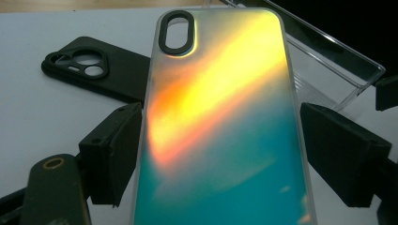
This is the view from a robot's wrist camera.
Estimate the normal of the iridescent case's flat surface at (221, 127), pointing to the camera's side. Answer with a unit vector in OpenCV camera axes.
x=-0.03, y=-0.35, z=-0.94
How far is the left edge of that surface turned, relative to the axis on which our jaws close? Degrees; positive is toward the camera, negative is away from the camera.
-2
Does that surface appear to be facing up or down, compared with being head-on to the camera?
Up.
